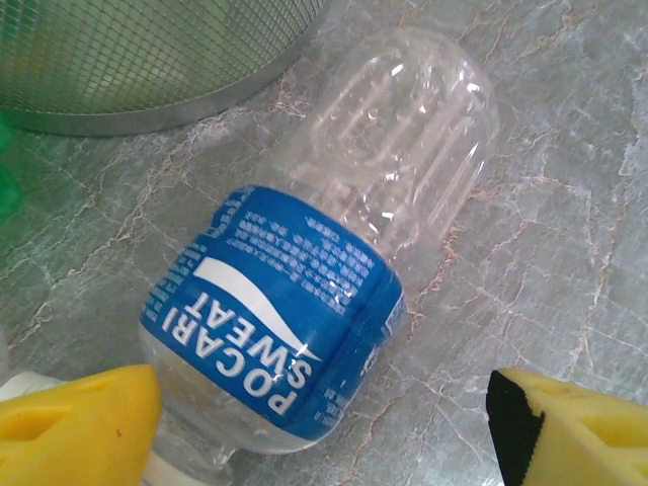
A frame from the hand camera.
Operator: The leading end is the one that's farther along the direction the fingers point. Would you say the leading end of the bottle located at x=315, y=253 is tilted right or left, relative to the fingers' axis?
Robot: Right.
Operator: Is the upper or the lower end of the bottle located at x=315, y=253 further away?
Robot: Upper.
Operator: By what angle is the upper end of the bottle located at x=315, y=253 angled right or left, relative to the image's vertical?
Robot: 35° right.
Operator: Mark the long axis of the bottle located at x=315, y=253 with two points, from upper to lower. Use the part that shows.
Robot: x=457, y=46 and x=168, y=466
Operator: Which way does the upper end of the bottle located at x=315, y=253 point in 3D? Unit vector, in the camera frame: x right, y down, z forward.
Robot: [0.54, -0.78, 0.32]
